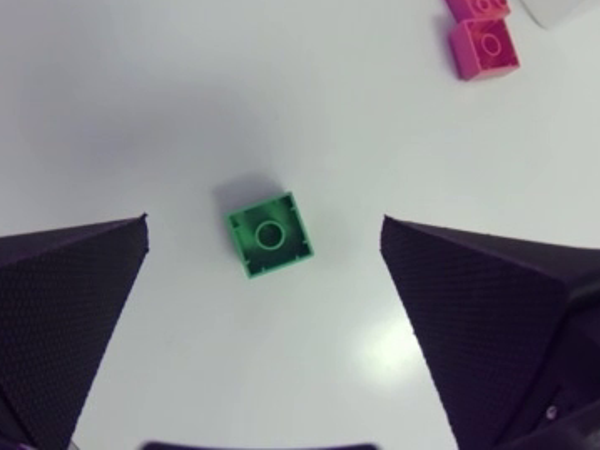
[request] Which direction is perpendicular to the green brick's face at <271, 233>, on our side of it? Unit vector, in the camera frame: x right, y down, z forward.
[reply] x=0.00, y=-0.10, z=-1.00
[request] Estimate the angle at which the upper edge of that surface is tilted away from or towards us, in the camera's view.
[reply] away by 4 deg
